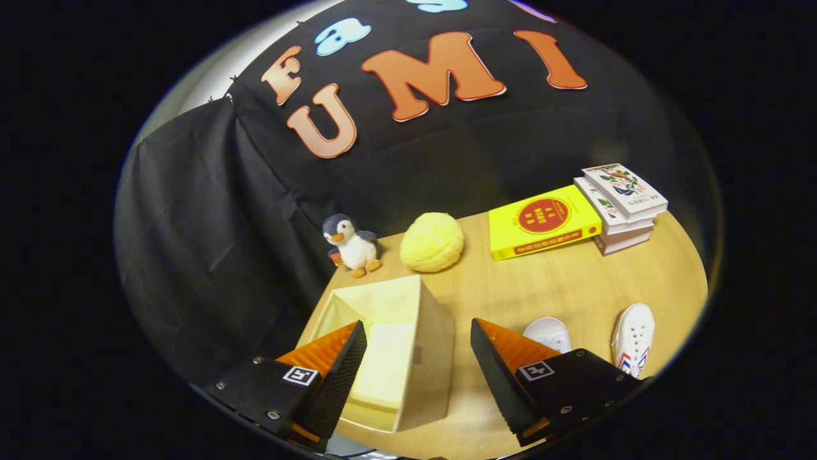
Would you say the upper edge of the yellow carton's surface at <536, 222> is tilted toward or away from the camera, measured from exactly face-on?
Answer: Away
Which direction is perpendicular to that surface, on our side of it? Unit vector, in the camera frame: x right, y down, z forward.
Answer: x=-0.56, y=-0.70, z=-0.43
